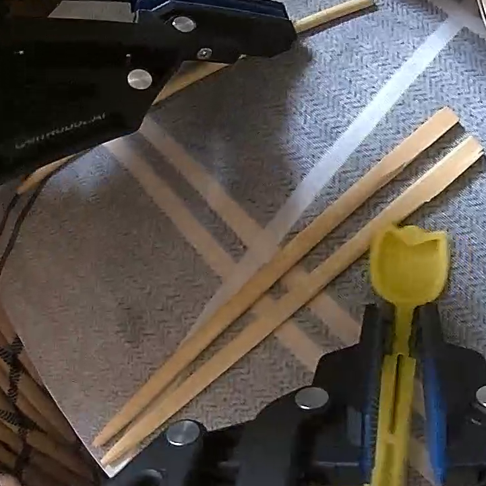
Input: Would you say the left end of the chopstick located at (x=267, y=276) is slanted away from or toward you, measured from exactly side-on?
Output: Away
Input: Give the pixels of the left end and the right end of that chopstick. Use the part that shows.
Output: (x=94, y=446) and (x=452, y=111)
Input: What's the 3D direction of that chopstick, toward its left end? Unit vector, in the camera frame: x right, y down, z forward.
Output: (-0.71, 0.66, 0.23)
